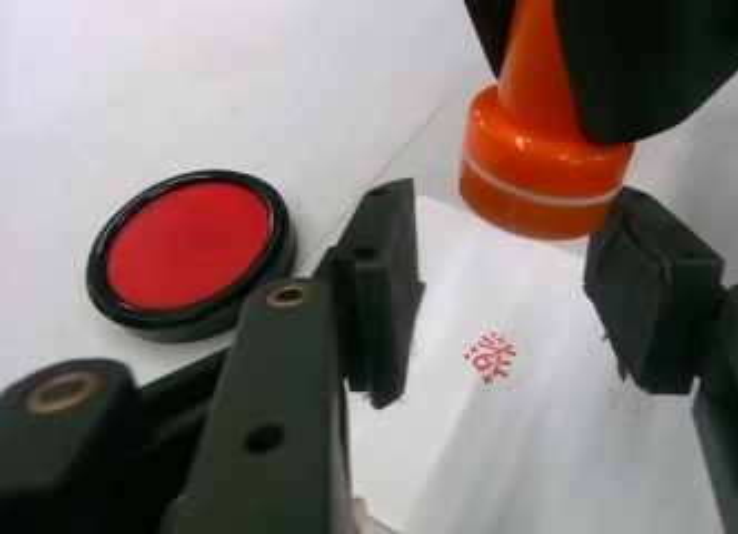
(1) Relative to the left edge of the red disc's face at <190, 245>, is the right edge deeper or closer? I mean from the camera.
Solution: Closer
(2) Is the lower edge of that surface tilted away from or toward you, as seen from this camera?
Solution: Toward
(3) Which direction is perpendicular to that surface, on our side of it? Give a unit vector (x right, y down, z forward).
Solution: x=-0.19, y=-0.56, z=-0.81
